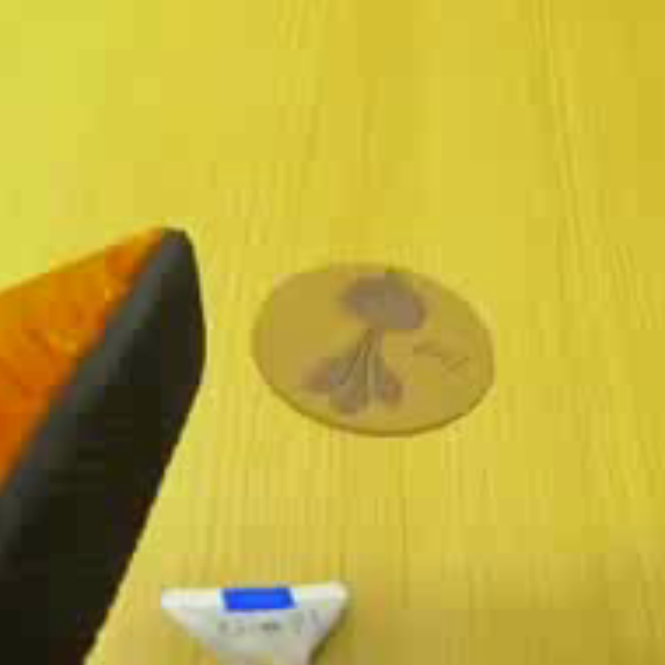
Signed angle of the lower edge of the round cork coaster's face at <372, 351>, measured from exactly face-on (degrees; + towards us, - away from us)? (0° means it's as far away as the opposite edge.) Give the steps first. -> Normal (right, down, forward): (0.15, -0.55, -0.82)
Result: 33
